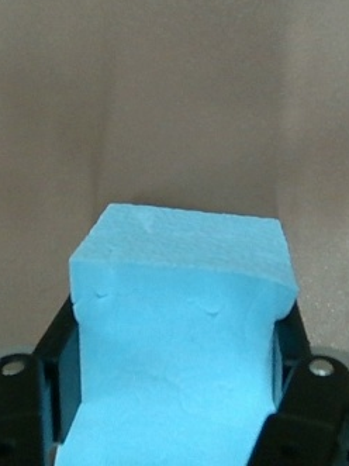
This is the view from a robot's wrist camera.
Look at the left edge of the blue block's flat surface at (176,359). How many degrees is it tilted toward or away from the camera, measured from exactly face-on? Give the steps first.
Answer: Normal (right, down, forward): (-0.07, 0.33, -0.94)
Result: 4 degrees away
